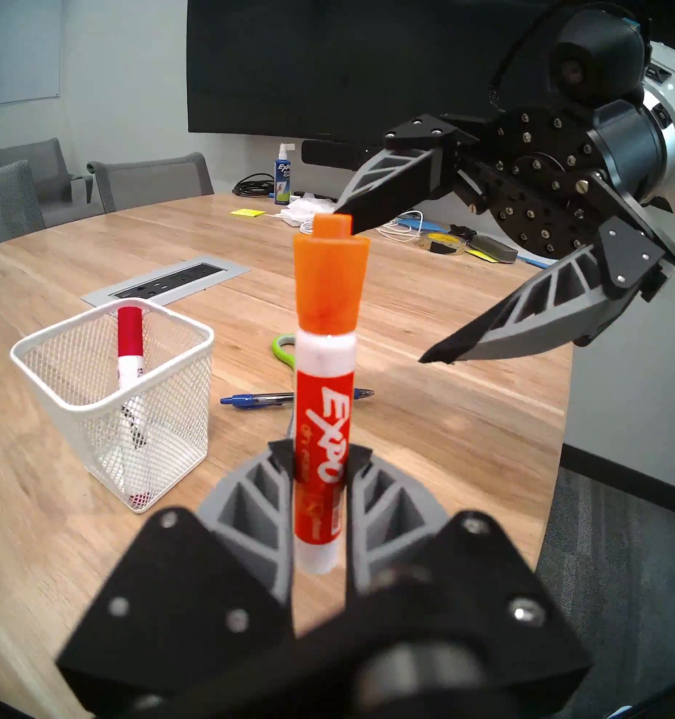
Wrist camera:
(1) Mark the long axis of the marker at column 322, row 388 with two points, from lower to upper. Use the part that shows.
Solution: column 314, row 573 and column 331, row 214
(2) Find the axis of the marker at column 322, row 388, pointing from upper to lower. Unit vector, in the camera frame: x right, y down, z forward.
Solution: [-0.06, 0.91, 0.42]
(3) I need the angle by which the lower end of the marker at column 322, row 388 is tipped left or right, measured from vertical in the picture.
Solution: 3° left
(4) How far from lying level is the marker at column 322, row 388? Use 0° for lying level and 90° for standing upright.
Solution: 81°
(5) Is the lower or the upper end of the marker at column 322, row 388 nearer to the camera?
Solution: the upper end
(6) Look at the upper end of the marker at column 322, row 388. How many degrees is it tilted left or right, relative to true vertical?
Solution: 3° left
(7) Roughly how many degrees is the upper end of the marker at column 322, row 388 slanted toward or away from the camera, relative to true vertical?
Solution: 9° away from the camera
